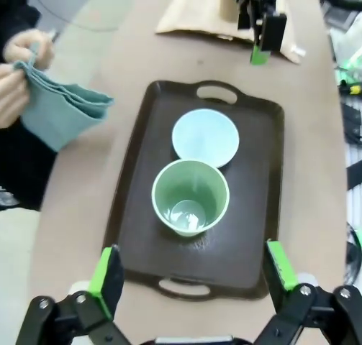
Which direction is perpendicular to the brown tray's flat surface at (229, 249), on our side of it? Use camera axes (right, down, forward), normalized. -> [0.01, -0.34, -0.94]
